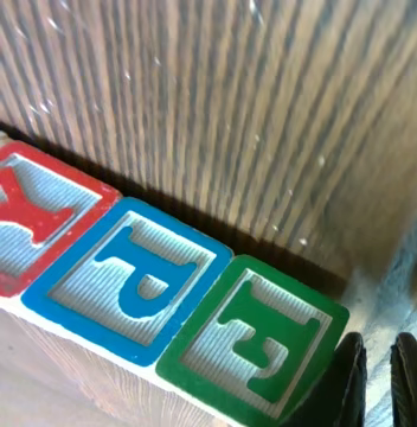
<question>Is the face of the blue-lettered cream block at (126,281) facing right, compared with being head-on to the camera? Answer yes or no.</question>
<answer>no</answer>
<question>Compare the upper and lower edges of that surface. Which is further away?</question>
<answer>upper</answer>
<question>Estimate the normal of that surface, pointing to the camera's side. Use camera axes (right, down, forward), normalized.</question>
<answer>[-0.11, -0.44, -0.89]</answer>
